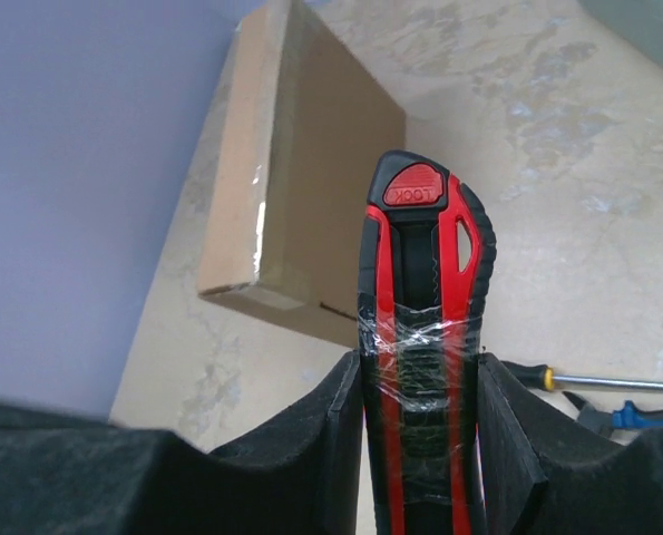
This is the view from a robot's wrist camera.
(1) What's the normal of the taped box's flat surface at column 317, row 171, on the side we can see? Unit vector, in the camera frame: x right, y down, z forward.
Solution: [0.78, -0.19, -0.60]
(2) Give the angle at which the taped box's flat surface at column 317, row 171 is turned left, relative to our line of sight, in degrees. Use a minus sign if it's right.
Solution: -53
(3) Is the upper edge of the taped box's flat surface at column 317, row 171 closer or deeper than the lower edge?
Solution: deeper
